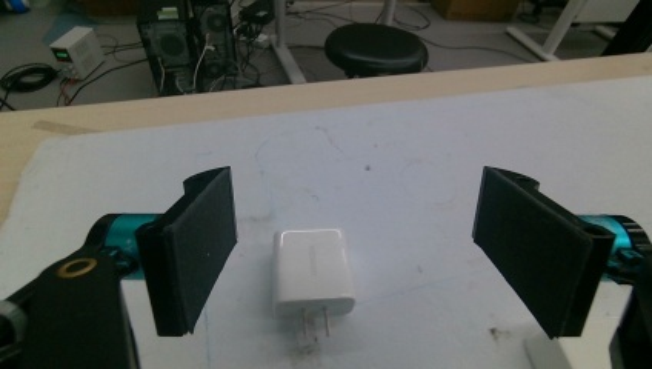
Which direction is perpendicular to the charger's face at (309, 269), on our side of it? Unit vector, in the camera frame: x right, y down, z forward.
[0.08, -0.70, -0.71]
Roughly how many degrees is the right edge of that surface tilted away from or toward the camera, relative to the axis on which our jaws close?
5° away from the camera
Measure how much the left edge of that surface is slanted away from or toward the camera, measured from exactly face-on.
3° toward the camera
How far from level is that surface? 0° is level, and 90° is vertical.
2°
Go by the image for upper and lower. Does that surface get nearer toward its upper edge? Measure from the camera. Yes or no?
no
